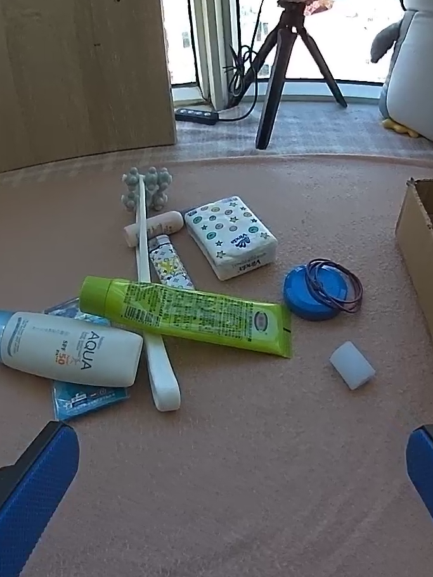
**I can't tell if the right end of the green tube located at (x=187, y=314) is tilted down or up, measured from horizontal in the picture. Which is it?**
down

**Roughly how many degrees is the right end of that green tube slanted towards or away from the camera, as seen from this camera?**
away by 5 degrees

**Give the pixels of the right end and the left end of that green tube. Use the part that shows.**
(x=295, y=335) and (x=79, y=293)

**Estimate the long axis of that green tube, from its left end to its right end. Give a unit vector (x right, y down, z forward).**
(0.97, 0.20, 0.14)

